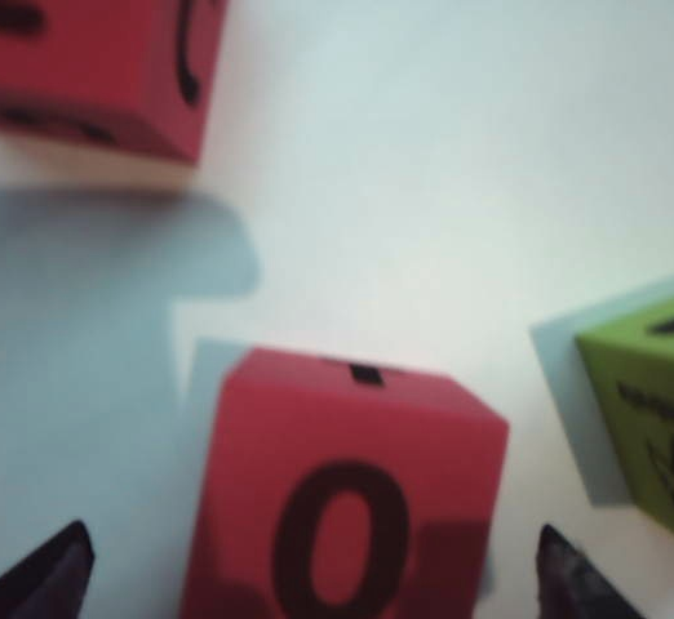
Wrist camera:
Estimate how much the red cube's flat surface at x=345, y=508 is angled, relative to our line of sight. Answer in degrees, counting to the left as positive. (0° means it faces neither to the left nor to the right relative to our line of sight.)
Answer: -3
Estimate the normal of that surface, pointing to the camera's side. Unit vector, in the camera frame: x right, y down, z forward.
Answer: [0.03, 0.04, -1.00]
